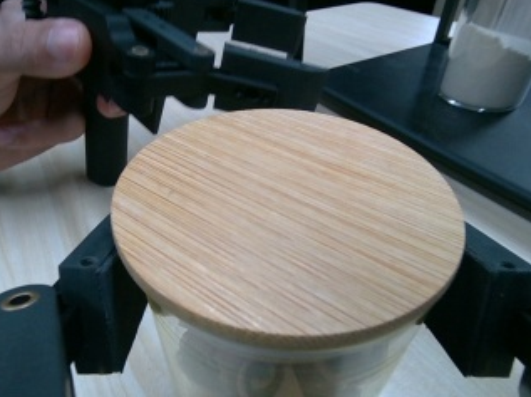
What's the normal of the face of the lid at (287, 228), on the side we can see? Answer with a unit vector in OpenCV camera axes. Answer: x=0.03, y=-0.74, z=-0.68
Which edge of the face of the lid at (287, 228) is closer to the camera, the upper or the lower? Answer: The lower edge
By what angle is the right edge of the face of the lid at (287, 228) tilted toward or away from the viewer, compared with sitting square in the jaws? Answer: 1 degree toward the viewer
